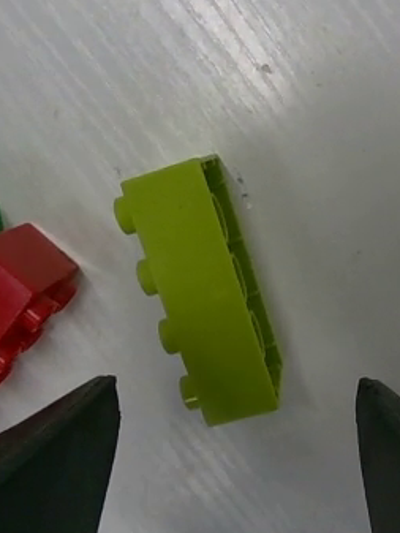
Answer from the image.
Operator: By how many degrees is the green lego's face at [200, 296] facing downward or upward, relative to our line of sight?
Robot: 15° downward
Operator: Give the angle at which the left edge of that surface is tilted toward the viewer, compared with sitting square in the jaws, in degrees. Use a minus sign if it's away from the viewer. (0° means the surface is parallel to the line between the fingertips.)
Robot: -3
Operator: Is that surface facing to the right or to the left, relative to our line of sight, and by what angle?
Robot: 9° to the left
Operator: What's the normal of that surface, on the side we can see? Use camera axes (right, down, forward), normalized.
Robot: (-0.15, 0.22, -0.96)
